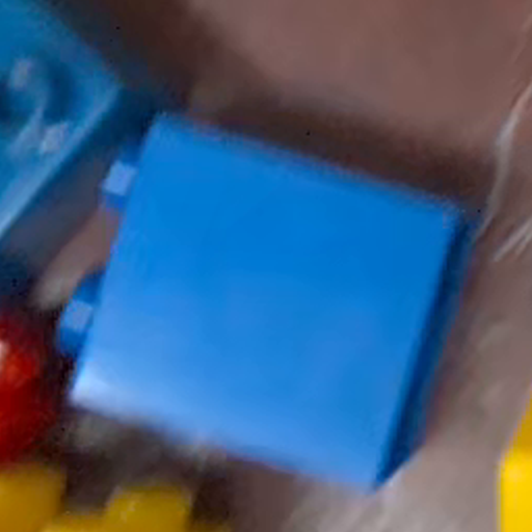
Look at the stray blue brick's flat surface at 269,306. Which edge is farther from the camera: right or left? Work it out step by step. Normal (right, down, forward): [-0.32, 0.06, -0.94]
Result: left
